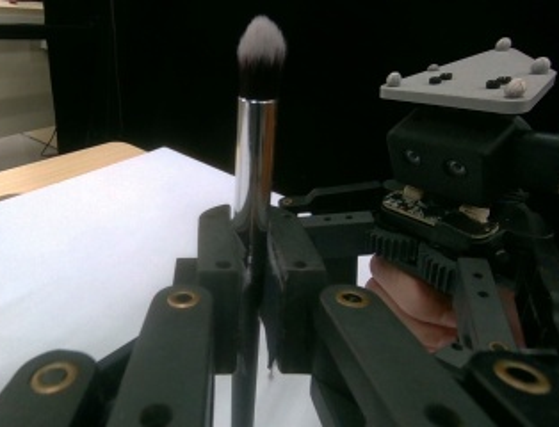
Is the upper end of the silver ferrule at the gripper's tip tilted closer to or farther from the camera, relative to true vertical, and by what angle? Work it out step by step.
Ends: upper <259, 99>; lower <251, 249>
Axis, lower to upper (right, down, forward): (0.07, -0.93, -0.35)
Up: (0.24, -0.86, -0.45)
Result: 7 deg farther

